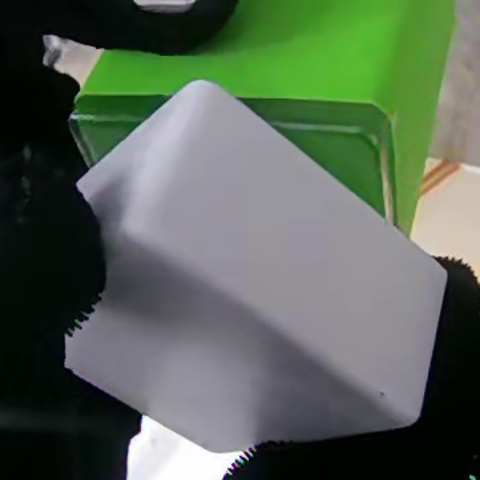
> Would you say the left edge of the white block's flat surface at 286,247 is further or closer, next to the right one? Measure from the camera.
closer
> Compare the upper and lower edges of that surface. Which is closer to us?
lower
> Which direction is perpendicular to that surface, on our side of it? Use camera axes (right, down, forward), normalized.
x=0.51, y=-0.30, z=-0.81
